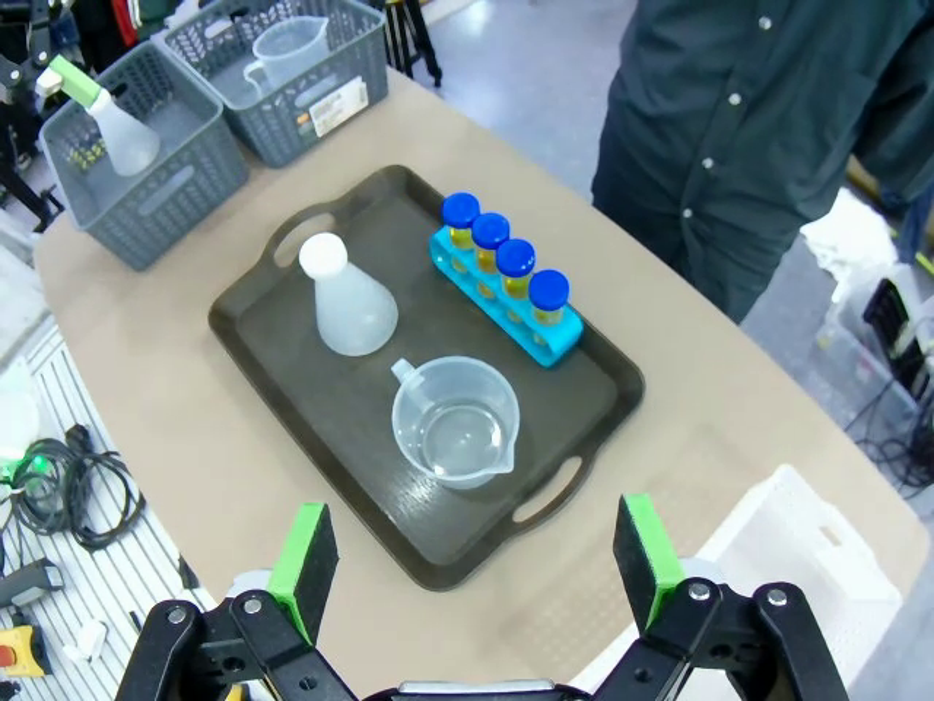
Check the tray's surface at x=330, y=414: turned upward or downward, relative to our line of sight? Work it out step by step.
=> Normal (right, down, forward): x=-0.04, y=-0.36, z=-0.93
Result: up
